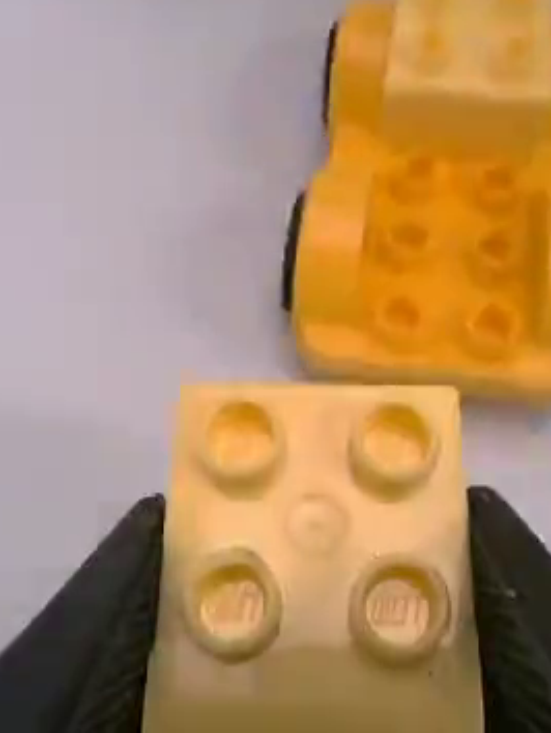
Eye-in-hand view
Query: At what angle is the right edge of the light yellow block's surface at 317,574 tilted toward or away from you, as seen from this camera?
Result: 2° toward.
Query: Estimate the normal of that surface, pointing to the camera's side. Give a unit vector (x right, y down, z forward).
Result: x=-0.08, y=-0.33, z=-0.94
